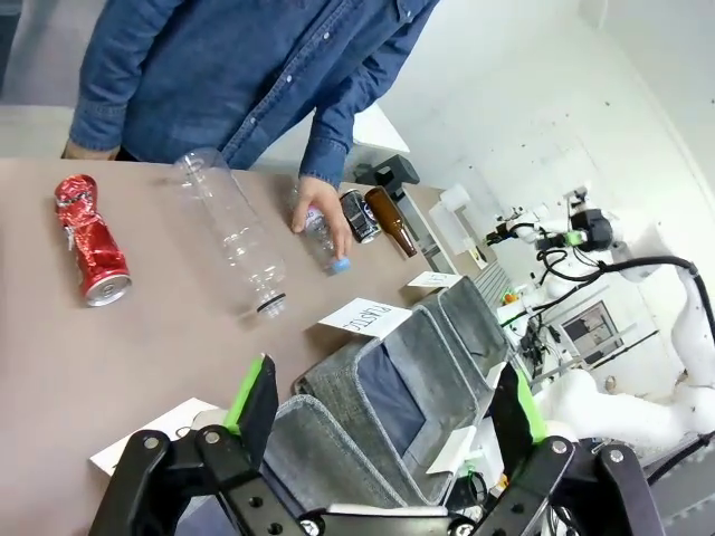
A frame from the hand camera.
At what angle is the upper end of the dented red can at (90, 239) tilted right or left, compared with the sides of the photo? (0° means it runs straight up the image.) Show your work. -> Ends: upper (67, 177); lower (116, 300)
Result: Left by 21°
